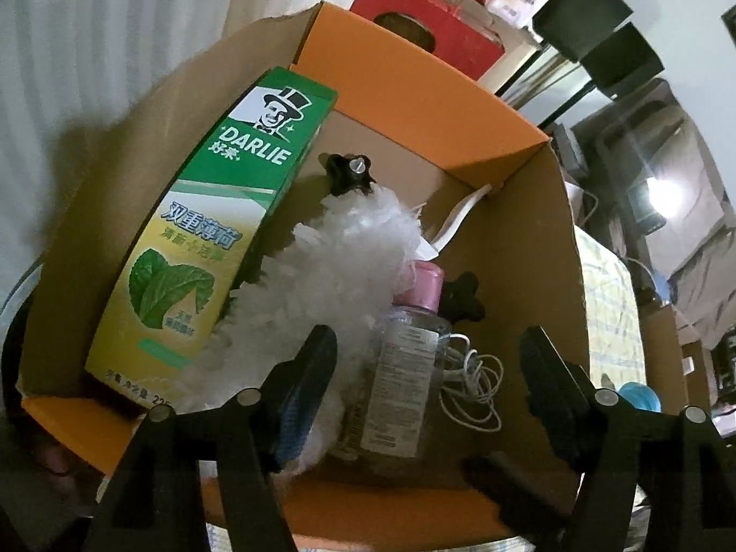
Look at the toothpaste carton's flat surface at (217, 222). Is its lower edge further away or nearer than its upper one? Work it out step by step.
Normal (right, down, forward): (0.37, -0.36, -0.86)
Result: Nearer
